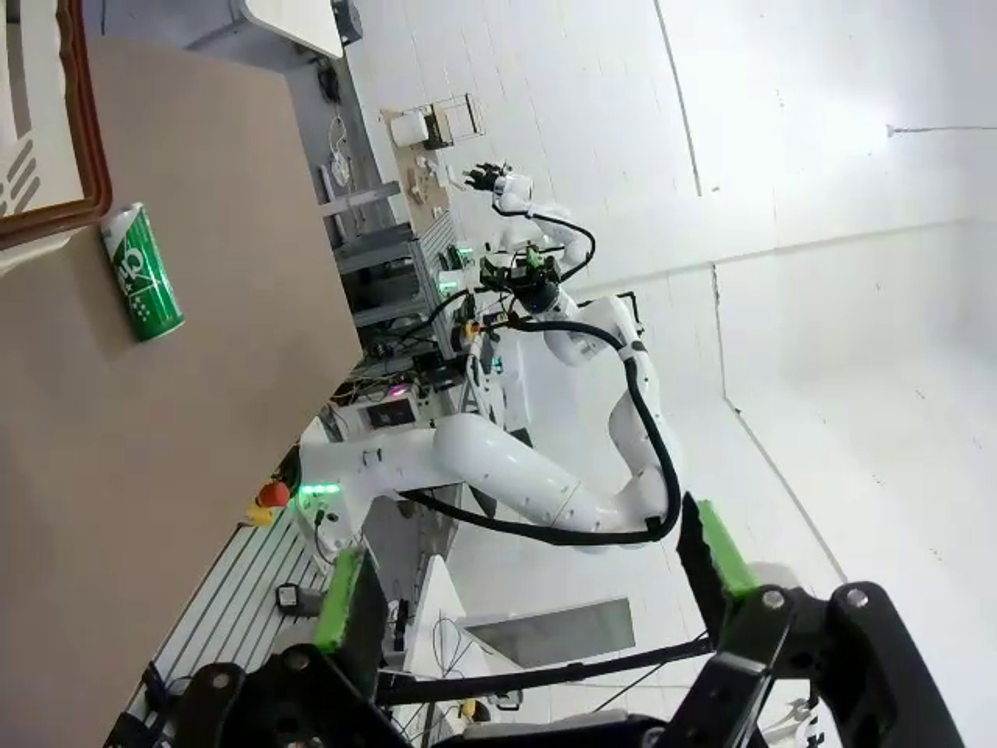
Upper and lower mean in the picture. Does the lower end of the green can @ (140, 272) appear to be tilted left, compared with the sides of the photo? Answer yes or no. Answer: no
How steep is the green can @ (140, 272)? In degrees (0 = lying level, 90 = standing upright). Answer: 2°
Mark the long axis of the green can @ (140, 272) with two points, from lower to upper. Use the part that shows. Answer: (160, 336) and (122, 208)
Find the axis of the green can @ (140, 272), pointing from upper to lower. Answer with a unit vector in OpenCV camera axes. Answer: [0.17, 0.91, 0.38]
